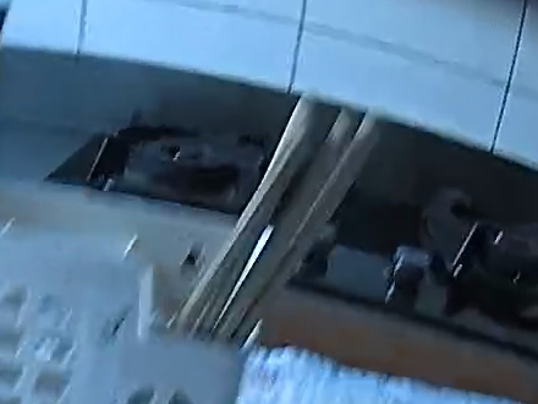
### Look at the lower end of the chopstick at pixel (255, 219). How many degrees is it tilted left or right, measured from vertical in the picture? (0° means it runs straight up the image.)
30° left

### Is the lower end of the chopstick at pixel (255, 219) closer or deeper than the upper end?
deeper

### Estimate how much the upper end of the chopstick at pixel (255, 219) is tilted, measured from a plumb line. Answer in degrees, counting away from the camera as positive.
-24

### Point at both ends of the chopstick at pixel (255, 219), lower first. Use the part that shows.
(186, 336) and (321, 102)

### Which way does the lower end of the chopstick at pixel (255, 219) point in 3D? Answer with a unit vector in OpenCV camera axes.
x=-0.41, y=0.68, z=0.61

